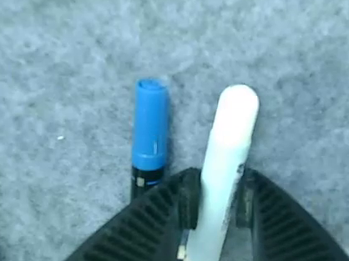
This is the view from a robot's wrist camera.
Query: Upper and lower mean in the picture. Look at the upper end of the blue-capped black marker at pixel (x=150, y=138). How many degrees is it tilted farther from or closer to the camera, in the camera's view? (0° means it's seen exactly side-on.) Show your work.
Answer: Ends: upper (x=154, y=79); lower (x=145, y=199)
Axis, lower to upper (right, down, forward): x=0.09, y=-0.90, z=-0.43
Result: 28 degrees closer to the camera.
